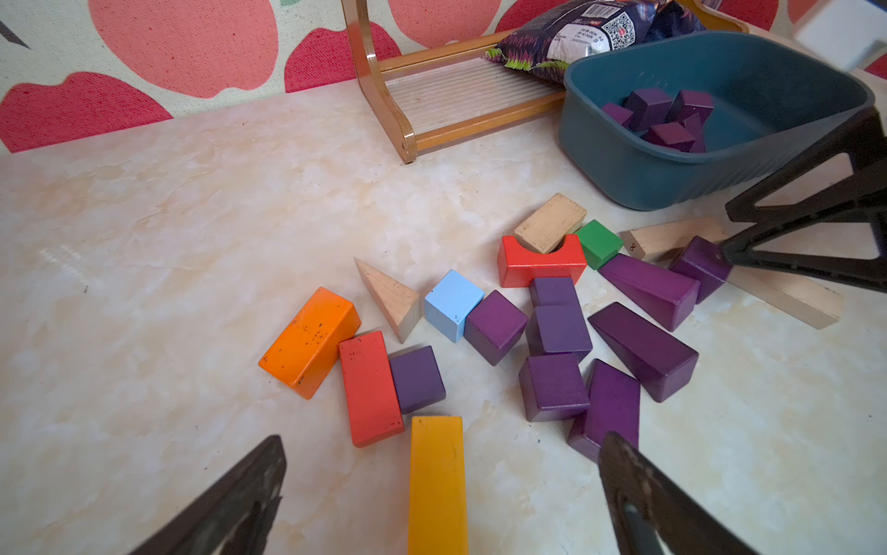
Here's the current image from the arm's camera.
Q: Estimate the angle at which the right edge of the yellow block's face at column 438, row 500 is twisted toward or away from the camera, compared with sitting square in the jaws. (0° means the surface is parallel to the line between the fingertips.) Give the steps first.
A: Normal (right, down, forward): [-0.02, -0.61, -0.79]
Line between the fingertips: [1.00, 0.00, 0.02]
Result: Toward the camera by 2 degrees.
